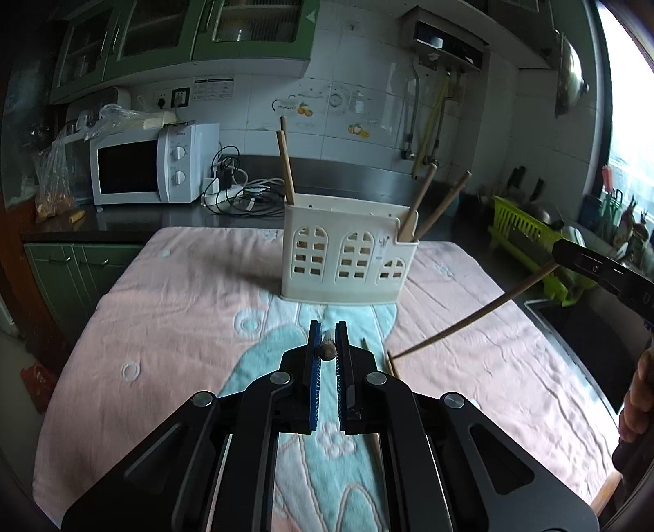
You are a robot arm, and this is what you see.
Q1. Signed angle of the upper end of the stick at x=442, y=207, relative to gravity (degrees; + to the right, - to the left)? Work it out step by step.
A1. Ends: upper x=469, y=172; lower x=414, y=242
Axis, lower to upper (right, down, forward): (0.30, -0.56, -0.77)
Up: (0.14, -0.85, -0.51)
Result: 20

